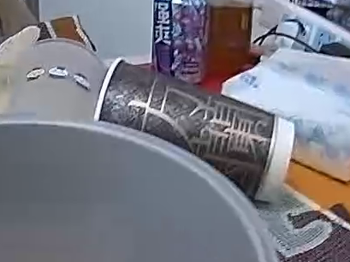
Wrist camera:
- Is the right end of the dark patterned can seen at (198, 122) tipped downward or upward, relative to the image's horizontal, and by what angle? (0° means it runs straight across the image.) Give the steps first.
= Ends: right (291, 167); left (103, 81)
Result: Downward by 25 degrees.
